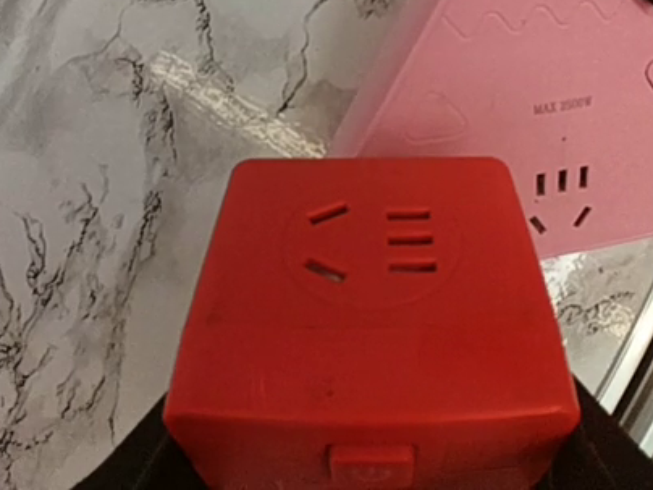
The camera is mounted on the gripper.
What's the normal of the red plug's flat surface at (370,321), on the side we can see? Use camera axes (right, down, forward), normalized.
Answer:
(-0.05, -0.71, -0.71)
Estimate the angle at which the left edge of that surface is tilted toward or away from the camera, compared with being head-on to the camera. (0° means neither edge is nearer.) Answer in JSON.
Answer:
{"direction": "none", "degrees": 0}
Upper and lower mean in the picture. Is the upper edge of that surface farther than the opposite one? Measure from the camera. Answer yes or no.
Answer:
Yes
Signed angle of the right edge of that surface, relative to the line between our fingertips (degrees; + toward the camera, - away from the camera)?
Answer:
-1
